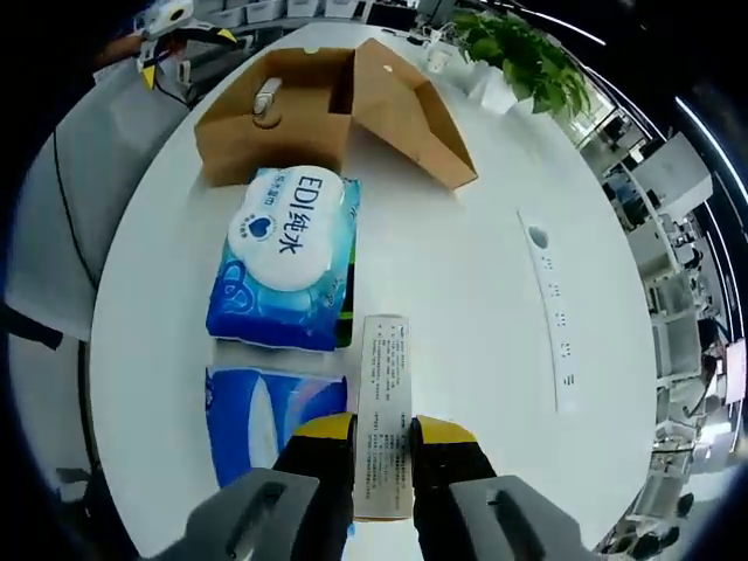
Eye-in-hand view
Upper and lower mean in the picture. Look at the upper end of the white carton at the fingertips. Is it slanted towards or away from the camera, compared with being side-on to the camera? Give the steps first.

Ends: upper x=385, y=315; lower x=382, y=519
Axis, lower to upper (right, down, forward): x=0.04, y=-0.70, z=0.71
Result: away from the camera

